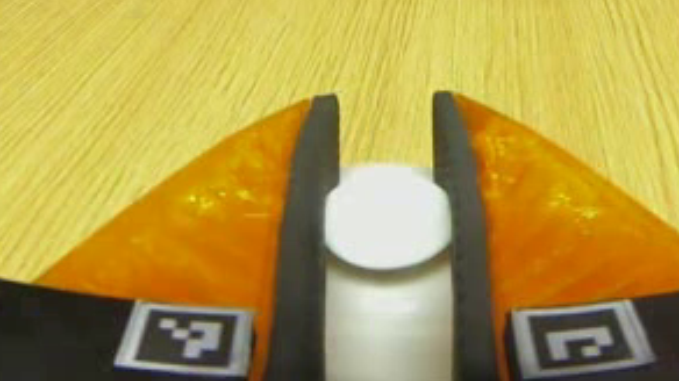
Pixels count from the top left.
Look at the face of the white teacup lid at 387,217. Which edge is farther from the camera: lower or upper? upper
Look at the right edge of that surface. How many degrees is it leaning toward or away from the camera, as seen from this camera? 2 degrees toward
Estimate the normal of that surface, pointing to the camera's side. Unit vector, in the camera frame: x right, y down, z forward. x=-0.06, y=-0.66, z=-0.75
